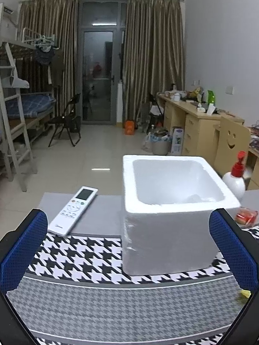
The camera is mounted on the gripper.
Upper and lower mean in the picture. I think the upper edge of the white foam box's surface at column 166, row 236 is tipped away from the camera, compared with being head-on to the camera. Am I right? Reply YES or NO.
NO
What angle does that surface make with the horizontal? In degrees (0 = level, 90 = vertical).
90°
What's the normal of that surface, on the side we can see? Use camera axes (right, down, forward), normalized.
(0.04, 0.49, -0.87)
